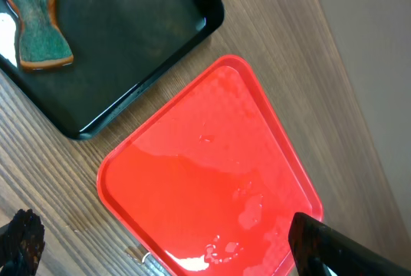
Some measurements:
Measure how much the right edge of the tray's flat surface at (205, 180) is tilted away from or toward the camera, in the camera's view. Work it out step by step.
Normal (right, down, forward): (0.56, 0.08, -0.83)
Result: away by 34°
